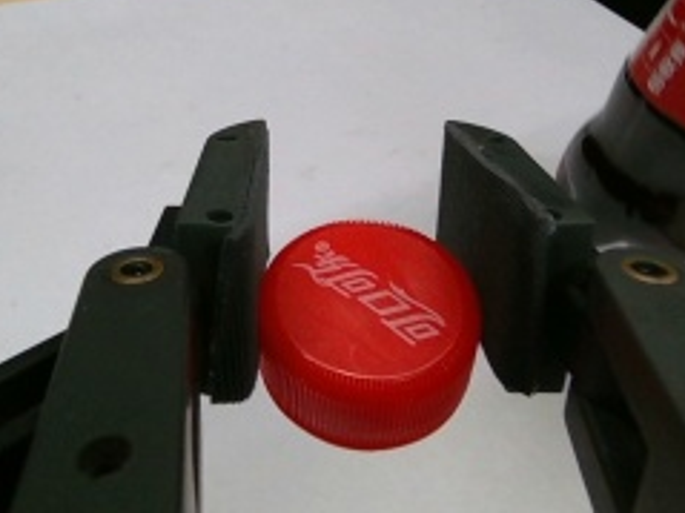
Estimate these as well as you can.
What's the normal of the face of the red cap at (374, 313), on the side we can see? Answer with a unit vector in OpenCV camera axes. x=0.07, y=-0.70, z=-0.72
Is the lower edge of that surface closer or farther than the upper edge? Closer.
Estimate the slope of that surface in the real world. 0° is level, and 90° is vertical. 11 deg.
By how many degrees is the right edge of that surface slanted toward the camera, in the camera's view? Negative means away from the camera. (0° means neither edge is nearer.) -7
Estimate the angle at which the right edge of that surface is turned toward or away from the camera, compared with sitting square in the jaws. Away by 2 deg.
